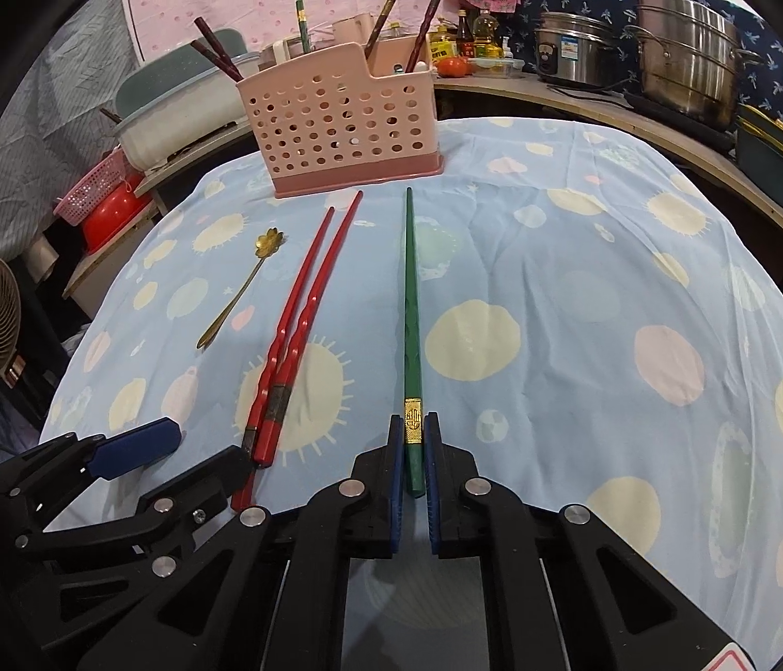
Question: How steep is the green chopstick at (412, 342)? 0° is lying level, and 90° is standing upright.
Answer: 1 degree

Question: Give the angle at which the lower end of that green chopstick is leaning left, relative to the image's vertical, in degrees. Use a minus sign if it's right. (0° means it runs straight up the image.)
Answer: -1

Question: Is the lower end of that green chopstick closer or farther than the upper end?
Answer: closer

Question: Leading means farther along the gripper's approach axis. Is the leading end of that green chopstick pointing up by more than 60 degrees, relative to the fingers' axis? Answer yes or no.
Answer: no

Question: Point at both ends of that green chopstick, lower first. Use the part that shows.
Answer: (415, 497) and (409, 187)

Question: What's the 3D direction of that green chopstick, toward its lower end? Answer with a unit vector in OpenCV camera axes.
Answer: x=-0.03, y=0.76, z=-0.65

